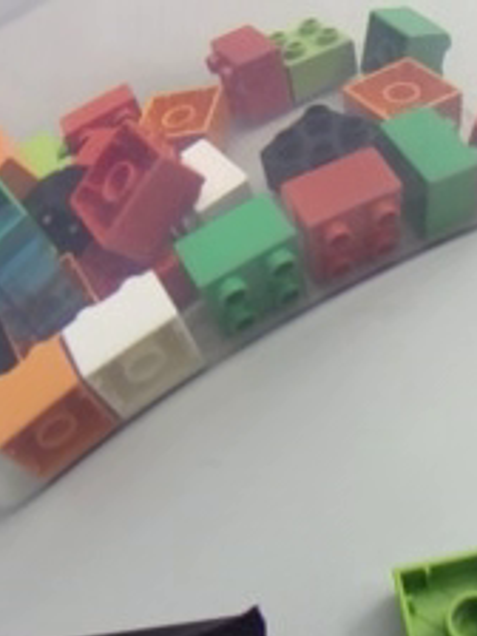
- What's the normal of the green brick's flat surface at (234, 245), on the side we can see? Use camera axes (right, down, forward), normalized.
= (0.45, 0.70, -0.56)
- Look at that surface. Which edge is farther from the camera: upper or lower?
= the lower edge
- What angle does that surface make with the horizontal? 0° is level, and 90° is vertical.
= 86 degrees
